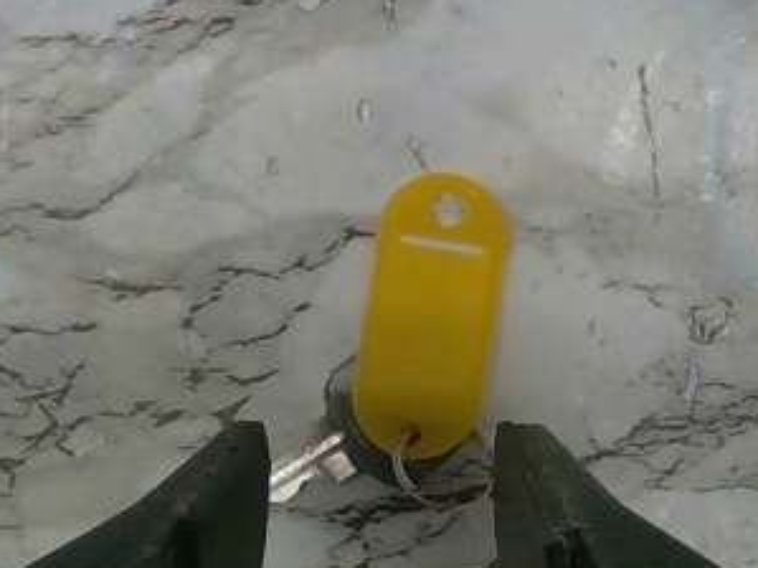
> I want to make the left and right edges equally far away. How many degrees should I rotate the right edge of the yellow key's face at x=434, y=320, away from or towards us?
turn it away from us by 2 degrees
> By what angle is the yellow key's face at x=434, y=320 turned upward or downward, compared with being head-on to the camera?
down by 5 degrees
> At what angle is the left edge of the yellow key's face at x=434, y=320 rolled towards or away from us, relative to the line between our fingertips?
away by 3 degrees
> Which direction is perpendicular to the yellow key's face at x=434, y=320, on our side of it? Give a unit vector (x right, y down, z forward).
(-0.09, 0.05, -1.00)
